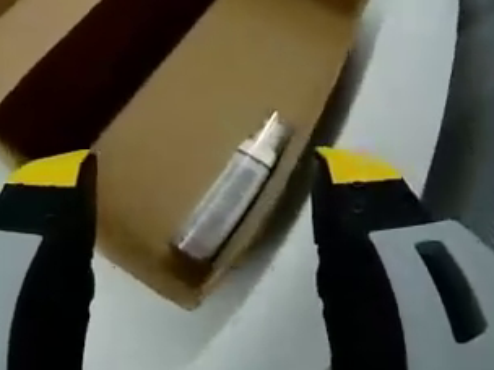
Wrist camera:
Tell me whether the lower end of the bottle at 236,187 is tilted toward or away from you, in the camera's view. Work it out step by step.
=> Ends: lower 185,255; upper 283,116
Axis, upper to lower (right, down, forward): [-0.52, 0.81, -0.27]
Result: toward
